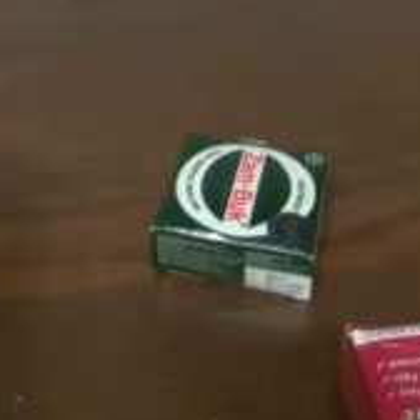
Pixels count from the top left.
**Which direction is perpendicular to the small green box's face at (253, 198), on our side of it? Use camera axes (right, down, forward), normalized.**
(0.02, -0.68, -0.73)

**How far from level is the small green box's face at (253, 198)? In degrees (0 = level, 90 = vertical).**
5°

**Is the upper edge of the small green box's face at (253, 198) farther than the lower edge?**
yes

